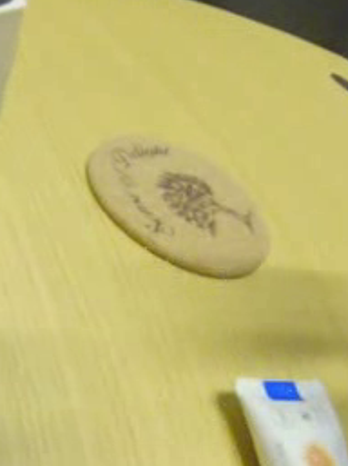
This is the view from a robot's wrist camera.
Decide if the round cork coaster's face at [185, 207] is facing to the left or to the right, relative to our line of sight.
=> right
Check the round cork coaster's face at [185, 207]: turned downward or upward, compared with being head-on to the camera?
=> up
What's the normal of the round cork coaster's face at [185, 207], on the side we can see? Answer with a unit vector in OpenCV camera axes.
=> [0.44, -0.65, -0.62]
